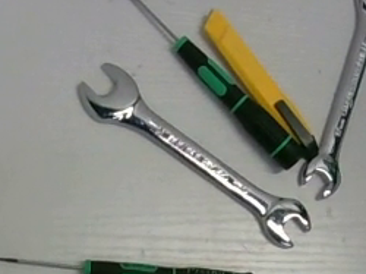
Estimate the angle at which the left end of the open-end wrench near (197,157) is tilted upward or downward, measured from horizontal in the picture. Upward by 36°.
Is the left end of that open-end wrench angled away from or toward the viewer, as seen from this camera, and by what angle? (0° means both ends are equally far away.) Toward the viewer by 6°.
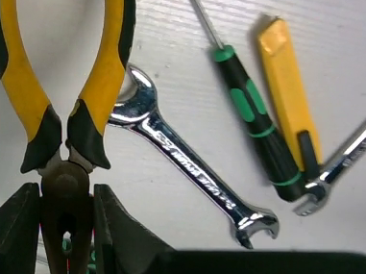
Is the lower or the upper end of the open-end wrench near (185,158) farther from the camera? The lower end.
